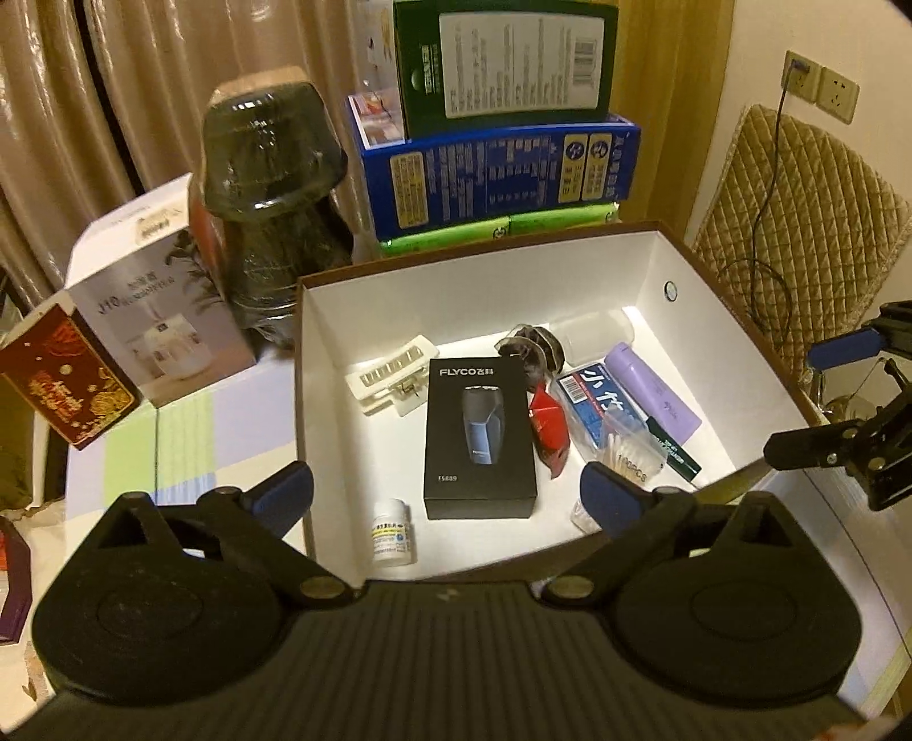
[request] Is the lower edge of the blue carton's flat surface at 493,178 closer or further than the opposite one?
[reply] further
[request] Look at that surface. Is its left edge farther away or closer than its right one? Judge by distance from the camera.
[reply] closer
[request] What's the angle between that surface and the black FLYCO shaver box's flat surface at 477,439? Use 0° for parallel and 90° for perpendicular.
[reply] 90°
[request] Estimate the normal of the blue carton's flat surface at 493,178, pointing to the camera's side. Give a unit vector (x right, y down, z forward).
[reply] [0.28, 0.75, -0.59]
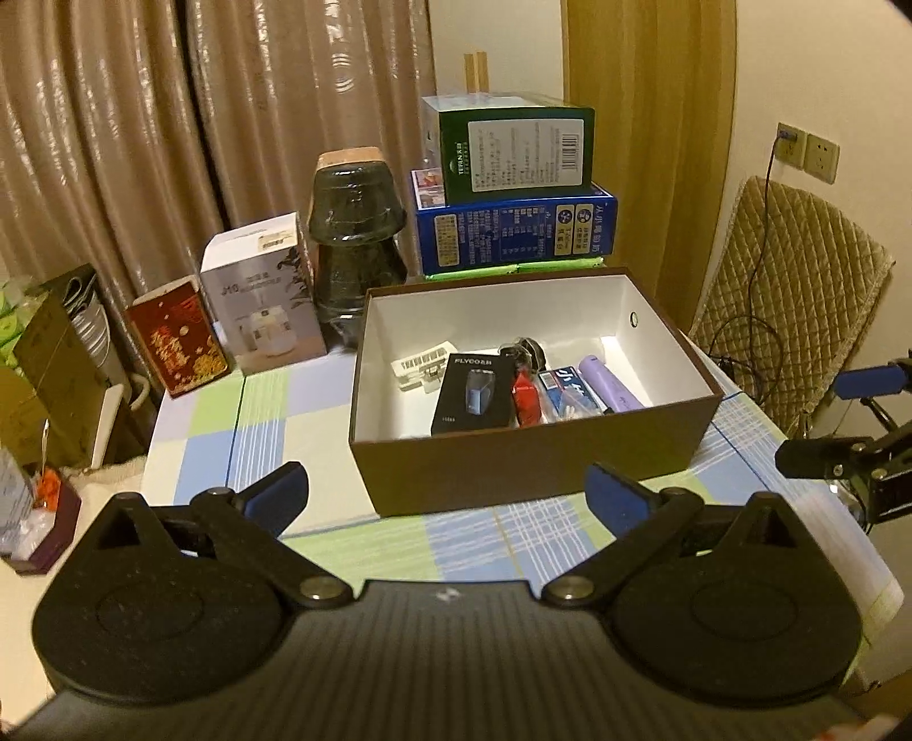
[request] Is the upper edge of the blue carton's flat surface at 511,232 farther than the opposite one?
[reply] no
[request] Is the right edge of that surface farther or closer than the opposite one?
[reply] farther
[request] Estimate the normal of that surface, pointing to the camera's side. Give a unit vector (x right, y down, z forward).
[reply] [0.14, 0.65, -0.75]
